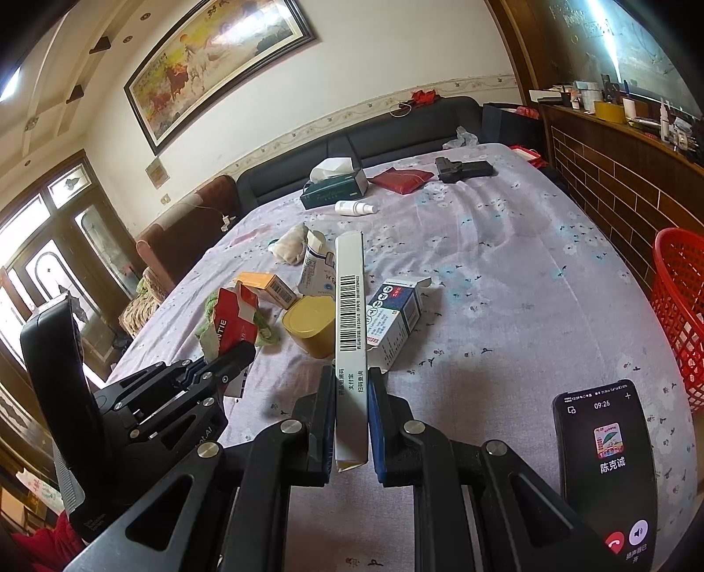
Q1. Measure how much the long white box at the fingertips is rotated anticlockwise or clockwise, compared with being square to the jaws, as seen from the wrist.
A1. anticlockwise by 1°

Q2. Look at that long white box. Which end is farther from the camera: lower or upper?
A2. the upper end

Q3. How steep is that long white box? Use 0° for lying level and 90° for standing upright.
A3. 29°

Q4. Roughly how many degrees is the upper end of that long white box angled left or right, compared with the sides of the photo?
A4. left by 1°

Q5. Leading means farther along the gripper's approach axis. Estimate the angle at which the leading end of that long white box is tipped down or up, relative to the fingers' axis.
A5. up by 58°

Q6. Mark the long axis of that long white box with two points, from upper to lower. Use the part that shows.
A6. <348, 230> and <353, 472>

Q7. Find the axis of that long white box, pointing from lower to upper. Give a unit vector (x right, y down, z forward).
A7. (-0.02, -0.93, 0.37)

